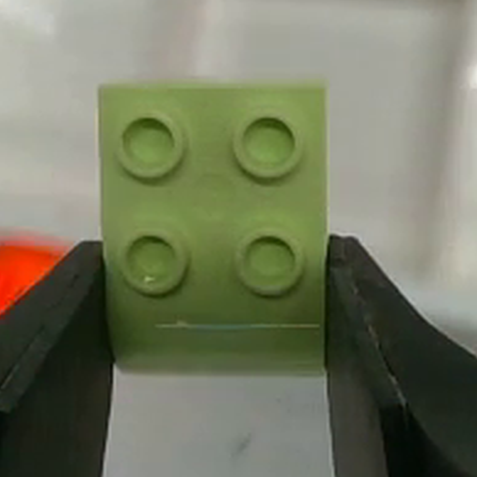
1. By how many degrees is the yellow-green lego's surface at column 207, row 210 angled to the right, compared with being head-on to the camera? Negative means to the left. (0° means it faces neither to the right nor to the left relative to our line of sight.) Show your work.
Normal (right, down, forward): (-0.04, 0.18, -0.98)
Result: -4
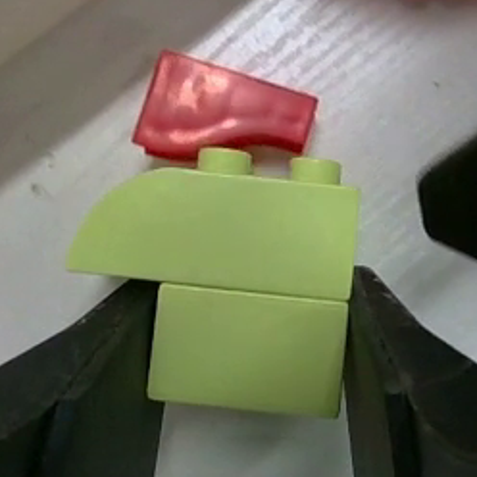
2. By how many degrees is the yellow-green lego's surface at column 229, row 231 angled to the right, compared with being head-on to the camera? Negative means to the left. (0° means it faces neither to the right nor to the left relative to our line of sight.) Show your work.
Normal (right, down, forward): (-0.06, -0.03, -1.00)
Result: -4
